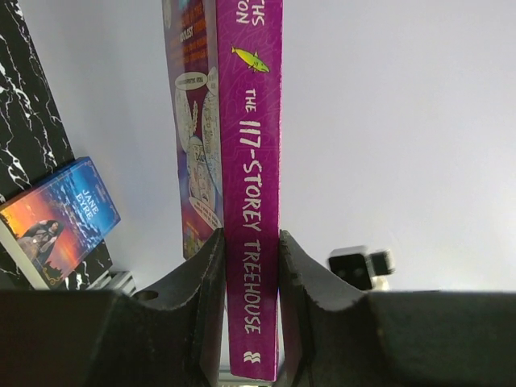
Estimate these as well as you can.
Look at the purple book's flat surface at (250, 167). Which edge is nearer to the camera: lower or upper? the upper edge
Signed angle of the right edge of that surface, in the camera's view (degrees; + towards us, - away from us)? 7
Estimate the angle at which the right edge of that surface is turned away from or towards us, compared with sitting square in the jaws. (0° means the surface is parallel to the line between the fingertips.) 5 deg towards us
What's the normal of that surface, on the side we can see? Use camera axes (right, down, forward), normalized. (-0.10, 0.32, -0.94)
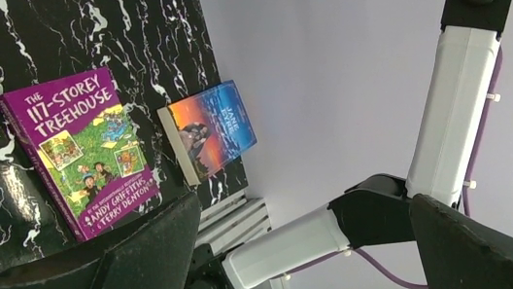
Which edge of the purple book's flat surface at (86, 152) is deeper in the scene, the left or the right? the right edge
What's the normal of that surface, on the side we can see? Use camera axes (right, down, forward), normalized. (0.79, -0.12, -0.60)
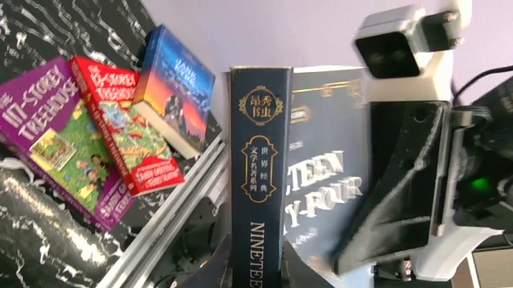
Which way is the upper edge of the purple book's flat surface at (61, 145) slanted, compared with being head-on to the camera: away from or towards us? away from us
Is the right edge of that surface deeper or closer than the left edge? deeper
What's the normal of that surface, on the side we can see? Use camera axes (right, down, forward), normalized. (0.82, -0.30, -0.49)
